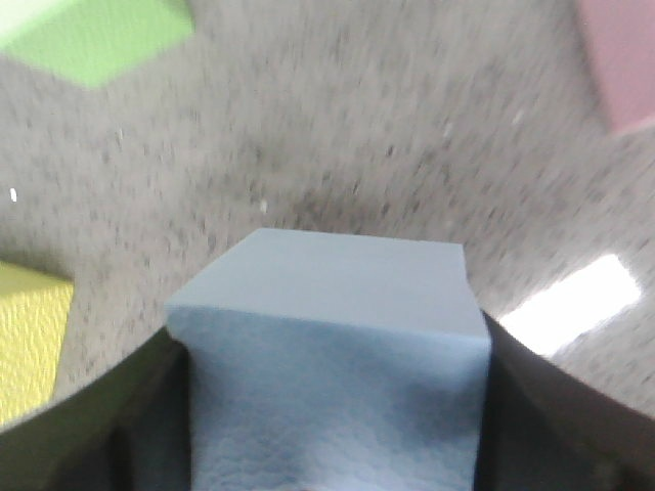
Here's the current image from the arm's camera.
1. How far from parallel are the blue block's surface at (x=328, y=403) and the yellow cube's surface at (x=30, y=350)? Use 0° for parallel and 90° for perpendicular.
86°
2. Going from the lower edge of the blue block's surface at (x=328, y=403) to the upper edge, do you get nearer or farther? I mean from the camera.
nearer
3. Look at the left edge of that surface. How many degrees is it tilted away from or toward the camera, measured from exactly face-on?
10° away
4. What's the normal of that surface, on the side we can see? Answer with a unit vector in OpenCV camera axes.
(-0.15, 0.26, -0.95)
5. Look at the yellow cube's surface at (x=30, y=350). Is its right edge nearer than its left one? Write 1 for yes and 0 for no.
0
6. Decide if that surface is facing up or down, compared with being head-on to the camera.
down
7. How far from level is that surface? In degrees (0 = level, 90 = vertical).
90°
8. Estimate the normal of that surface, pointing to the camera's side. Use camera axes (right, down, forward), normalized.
(0.96, 0.25, -0.15)
